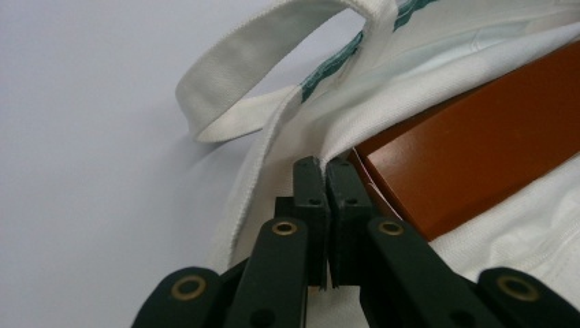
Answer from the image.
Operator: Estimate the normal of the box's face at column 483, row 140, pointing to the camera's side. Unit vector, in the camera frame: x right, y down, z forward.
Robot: (0.18, -0.28, -0.94)
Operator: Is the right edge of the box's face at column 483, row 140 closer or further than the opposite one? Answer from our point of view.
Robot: Further
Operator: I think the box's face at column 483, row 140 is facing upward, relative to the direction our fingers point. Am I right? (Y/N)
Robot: Y
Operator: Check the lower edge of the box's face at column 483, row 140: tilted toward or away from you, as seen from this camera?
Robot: Toward me
